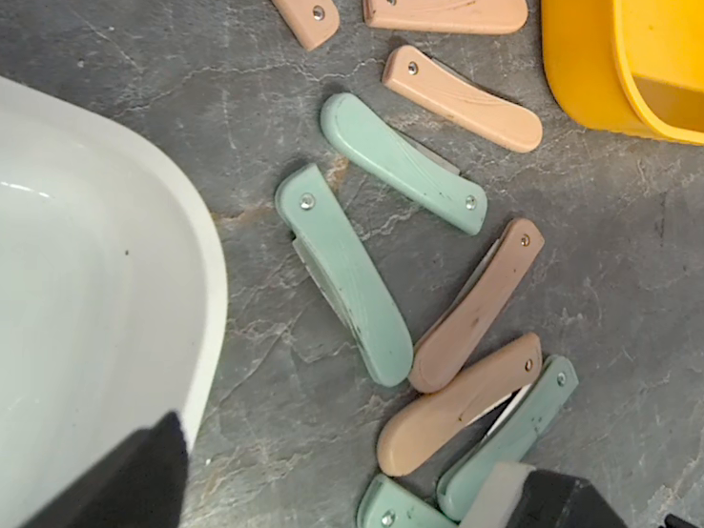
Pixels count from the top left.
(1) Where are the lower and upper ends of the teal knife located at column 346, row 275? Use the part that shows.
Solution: column 403, row 381 and column 292, row 173
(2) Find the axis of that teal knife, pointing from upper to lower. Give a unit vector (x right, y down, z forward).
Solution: x=0.47, y=0.81, z=0.35
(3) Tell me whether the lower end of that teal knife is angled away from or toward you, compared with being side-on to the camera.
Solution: away
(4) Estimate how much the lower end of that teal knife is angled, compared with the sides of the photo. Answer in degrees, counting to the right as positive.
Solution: 28
